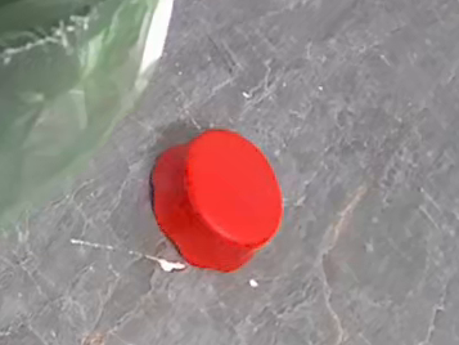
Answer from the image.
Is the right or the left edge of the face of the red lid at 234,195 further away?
Right
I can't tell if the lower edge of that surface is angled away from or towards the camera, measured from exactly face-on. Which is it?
Towards
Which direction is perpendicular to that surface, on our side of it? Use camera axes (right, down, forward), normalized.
[0.59, -0.39, -0.71]
